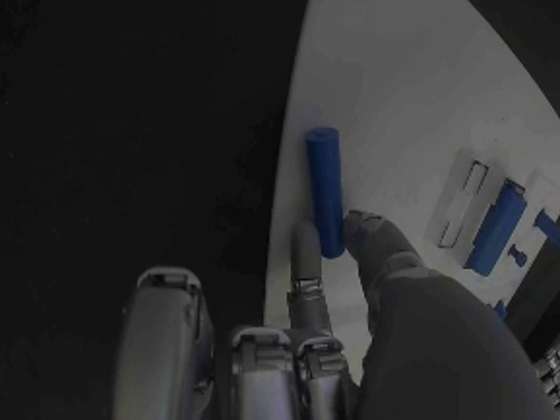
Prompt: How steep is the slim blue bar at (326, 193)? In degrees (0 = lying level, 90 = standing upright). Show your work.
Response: Ends: lower (333, 258); upper (320, 127)
Axis, upper to lower (right, down, forward): [0.23, 0.77, 0.60]
Up: [0.23, 0.45, -0.86]
Result: 7°

